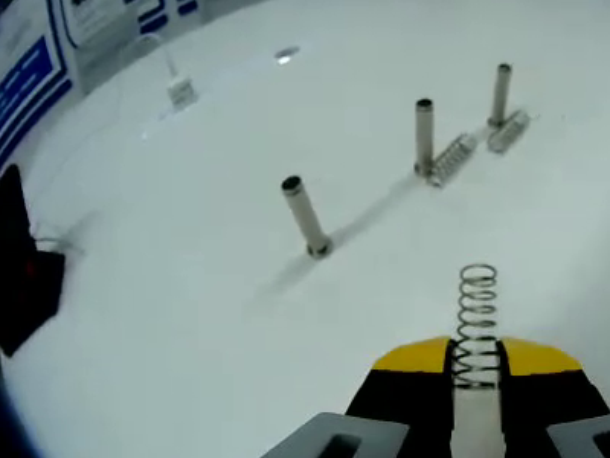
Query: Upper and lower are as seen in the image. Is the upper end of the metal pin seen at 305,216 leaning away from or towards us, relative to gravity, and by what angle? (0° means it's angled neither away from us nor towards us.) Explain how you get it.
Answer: Ends: upper 288,177; lower 324,255
Axis, lower to upper (right, down, forward): [-0.30, -0.59, -0.75]
Up: [-0.30, -0.60, -0.74]
Result: 0°.
